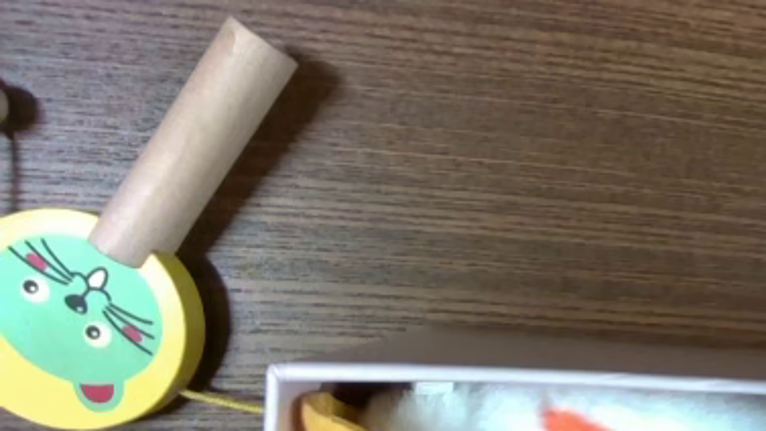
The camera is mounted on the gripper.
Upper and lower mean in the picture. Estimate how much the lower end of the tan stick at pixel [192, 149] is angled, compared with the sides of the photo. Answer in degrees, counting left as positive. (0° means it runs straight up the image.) 33
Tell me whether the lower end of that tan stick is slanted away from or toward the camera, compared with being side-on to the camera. Away from the camera
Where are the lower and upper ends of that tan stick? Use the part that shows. [120, 261] and [264, 39]
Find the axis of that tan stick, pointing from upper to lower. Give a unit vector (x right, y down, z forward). [-0.56, 0.82, 0.15]
